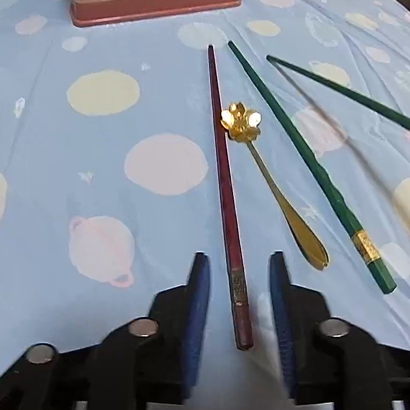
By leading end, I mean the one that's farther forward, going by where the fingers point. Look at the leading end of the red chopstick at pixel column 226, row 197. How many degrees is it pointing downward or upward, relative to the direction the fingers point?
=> upward by 37°
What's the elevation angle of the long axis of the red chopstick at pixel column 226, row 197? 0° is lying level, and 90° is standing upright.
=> 1°
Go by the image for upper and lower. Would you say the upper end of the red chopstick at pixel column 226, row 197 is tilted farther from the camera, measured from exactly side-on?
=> yes
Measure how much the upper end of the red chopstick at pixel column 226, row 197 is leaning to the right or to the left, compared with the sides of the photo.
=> to the left by 7°
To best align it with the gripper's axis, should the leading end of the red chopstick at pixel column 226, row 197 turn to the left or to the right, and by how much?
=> turn it to the right by 8°
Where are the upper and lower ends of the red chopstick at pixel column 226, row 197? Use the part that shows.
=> column 209, row 44 and column 246, row 350
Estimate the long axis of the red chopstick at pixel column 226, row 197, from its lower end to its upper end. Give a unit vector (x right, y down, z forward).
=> x=-0.06, y=-0.84, z=0.54
